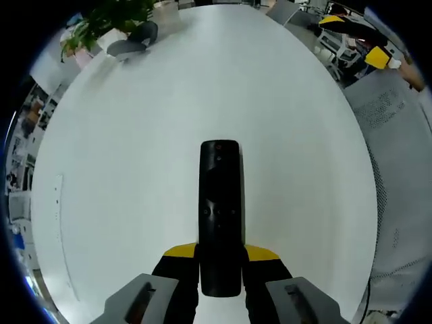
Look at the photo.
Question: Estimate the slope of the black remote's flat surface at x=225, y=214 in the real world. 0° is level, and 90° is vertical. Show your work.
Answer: Normal (right, down, forward): [-0.02, -0.34, -0.94]
Up: [-0.08, -0.33, -0.94]
Result: 4 degrees.

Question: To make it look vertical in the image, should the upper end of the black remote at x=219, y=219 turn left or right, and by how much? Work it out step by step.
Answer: Ends: upper x=218, y=140; lower x=222, y=296
Result: Turn it right by 2 degrees.

